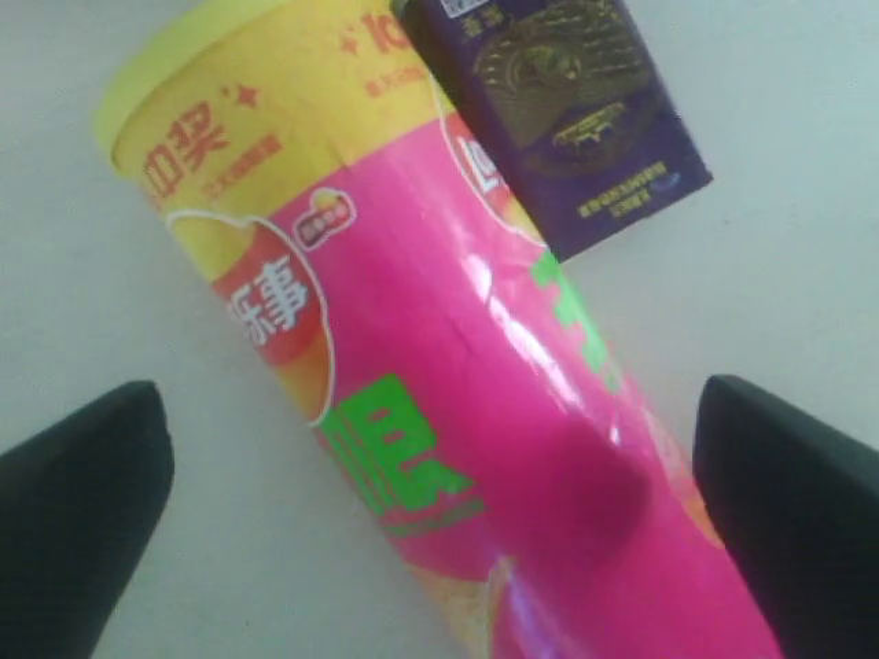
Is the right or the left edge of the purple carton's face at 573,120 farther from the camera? the right edge
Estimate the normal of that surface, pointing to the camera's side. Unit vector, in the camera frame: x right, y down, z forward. [0.16, 0.01, -0.99]
